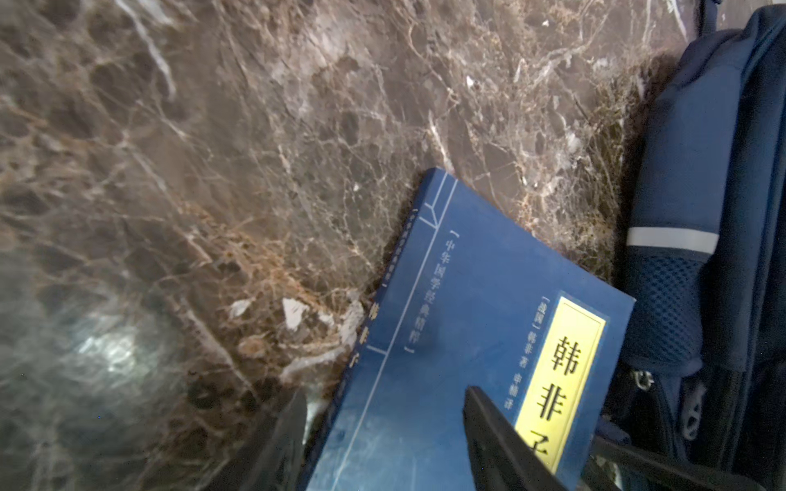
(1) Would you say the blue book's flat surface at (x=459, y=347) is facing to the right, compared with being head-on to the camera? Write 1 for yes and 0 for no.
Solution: 1
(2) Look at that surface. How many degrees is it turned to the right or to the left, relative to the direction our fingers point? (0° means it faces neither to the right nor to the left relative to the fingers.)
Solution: 21 degrees right.
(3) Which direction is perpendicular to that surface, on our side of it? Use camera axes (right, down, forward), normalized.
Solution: (0.37, 0.03, -0.93)
